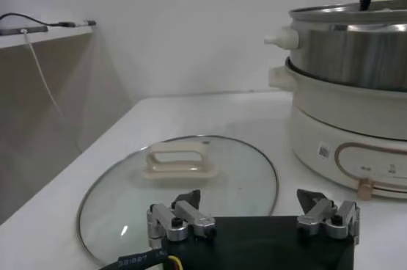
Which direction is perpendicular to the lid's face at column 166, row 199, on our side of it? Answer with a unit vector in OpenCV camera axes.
(-0.13, -0.86, -0.50)
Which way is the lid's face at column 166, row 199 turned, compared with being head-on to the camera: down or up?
up
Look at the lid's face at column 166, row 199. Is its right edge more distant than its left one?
no
